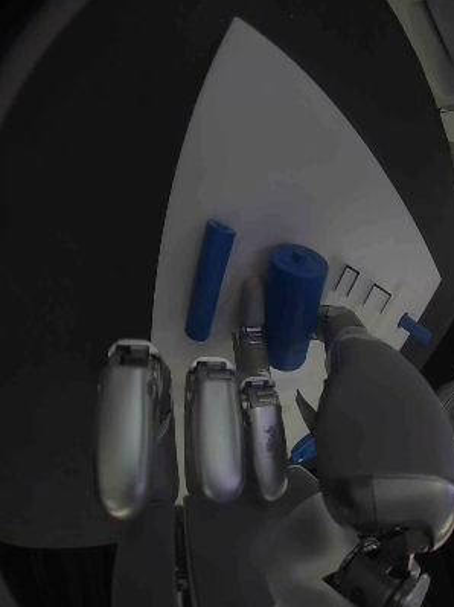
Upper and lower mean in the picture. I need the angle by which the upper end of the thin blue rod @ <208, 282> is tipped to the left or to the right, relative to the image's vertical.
right by 12°
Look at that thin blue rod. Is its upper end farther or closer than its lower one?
closer
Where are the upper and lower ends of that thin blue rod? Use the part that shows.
<222, 223> and <196, 341>
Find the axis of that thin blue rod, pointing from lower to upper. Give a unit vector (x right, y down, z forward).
x=0.27, y=-0.86, z=-0.44
